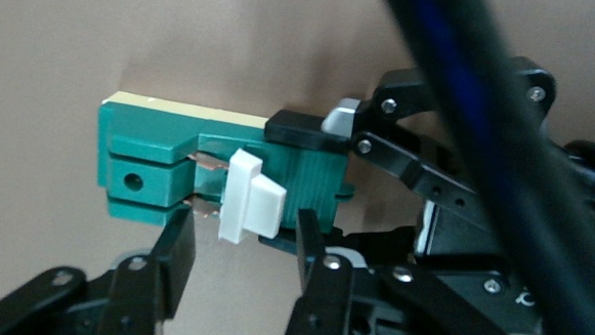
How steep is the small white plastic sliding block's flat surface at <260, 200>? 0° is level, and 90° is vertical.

6°

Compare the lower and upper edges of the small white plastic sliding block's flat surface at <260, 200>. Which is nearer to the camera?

upper

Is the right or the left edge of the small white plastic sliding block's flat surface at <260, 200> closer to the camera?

right

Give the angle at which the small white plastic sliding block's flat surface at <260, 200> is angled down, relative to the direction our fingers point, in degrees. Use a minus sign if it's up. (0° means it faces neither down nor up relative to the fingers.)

5

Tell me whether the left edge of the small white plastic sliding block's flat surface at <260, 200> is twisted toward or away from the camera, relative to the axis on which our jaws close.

away

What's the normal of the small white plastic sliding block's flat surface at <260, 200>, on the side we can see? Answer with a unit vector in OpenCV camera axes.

(-0.11, 0.38, -0.92)

